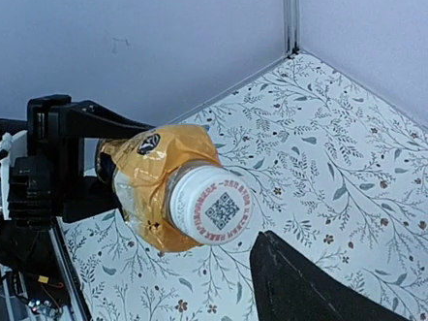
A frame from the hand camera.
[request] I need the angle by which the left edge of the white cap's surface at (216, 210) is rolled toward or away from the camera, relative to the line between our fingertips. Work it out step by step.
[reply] Normal (right, down, forward): [0.38, 0.11, -0.92]
Line between the fingertips: [0.96, -0.05, 0.27]
Result: 7 deg toward the camera
